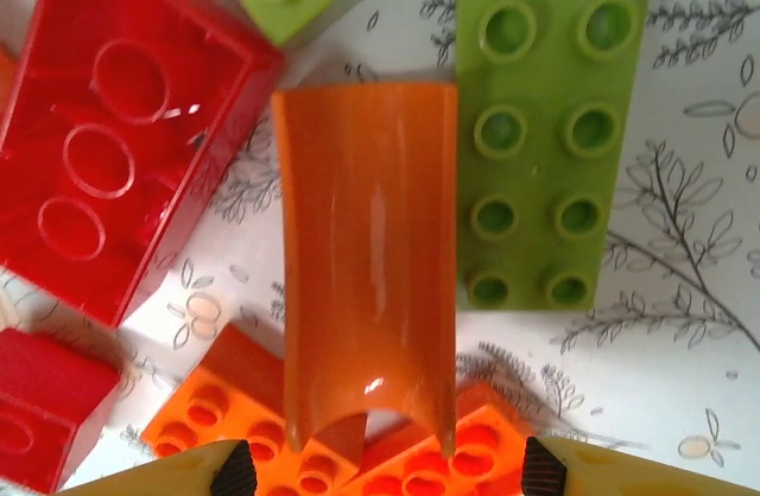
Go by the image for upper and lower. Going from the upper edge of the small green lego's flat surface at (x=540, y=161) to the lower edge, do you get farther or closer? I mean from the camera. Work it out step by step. Normal (right, down, forward): [-0.08, 0.36, -0.93]
Result: Farther
